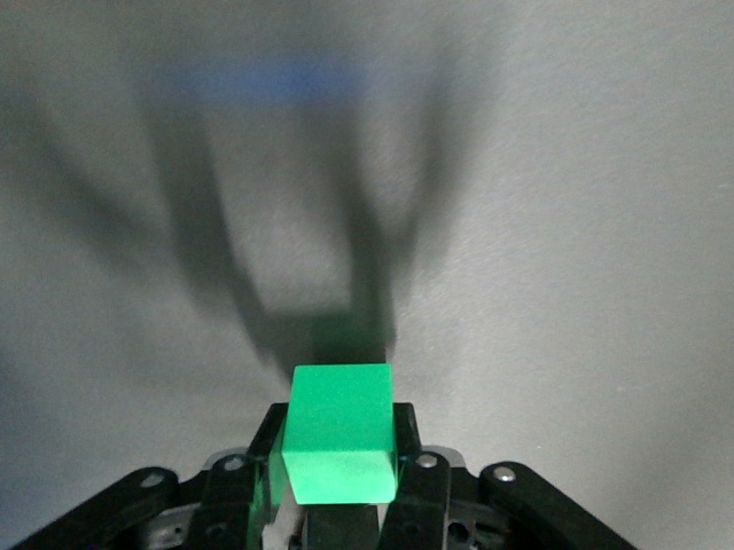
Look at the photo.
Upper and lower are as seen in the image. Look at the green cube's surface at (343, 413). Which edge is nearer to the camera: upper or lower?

the lower edge

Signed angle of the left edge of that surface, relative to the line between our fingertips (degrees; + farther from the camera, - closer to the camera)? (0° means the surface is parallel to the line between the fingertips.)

0

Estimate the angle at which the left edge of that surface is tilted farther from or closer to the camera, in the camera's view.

4 degrees farther from the camera

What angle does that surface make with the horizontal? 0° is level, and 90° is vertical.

87 degrees

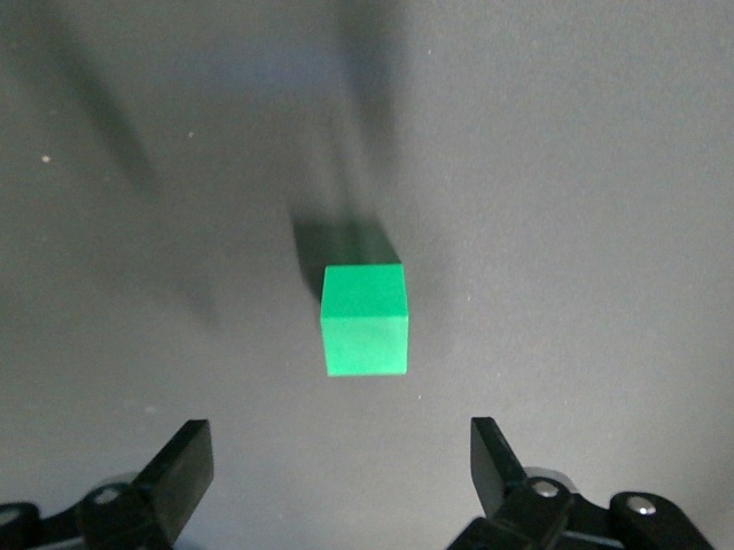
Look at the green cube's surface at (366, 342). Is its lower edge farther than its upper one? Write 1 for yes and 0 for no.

1

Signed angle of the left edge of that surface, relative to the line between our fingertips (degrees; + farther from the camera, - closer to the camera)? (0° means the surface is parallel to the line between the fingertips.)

1

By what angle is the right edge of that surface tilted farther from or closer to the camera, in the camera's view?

2 degrees closer to the camera

